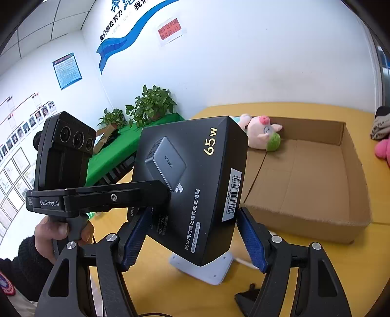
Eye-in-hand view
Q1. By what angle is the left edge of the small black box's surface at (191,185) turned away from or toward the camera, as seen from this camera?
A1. 33 degrees away

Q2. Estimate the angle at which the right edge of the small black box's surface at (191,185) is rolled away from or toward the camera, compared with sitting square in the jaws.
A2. 33 degrees toward

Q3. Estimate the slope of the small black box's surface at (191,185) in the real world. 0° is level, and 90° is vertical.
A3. 44 degrees

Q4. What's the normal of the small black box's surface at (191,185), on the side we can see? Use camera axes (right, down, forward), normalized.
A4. [-0.53, -0.17, -0.83]

